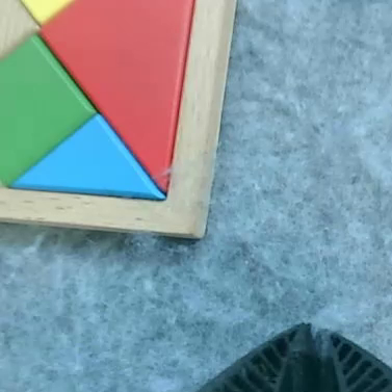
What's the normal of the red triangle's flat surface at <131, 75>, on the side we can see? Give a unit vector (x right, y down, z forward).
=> [-0.33, -0.24, -0.91]
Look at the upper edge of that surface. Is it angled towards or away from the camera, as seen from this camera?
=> away from the camera
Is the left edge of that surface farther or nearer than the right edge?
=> farther
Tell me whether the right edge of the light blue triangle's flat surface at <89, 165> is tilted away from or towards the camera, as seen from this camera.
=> towards the camera
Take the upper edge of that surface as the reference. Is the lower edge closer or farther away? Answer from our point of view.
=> closer
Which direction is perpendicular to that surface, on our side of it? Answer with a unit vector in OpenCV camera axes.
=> [-0.36, -0.21, -0.91]
